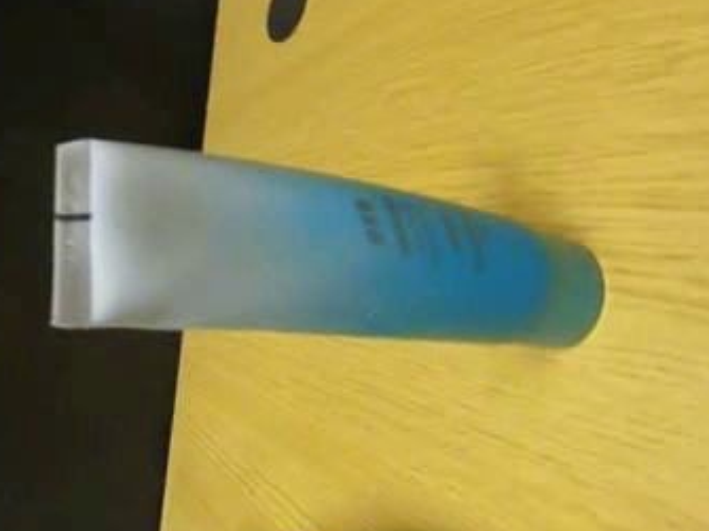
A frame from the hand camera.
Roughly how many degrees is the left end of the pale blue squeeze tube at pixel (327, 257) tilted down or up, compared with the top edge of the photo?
7 degrees up.
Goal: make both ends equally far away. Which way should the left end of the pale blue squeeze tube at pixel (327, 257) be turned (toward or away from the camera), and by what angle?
Turn it 35 degrees away from the camera.
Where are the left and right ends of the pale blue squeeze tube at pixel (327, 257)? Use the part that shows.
(49, 233) and (601, 305)
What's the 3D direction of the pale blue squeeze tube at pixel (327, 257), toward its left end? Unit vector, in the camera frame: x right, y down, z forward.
x=-0.84, y=-0.12, z=-0.52
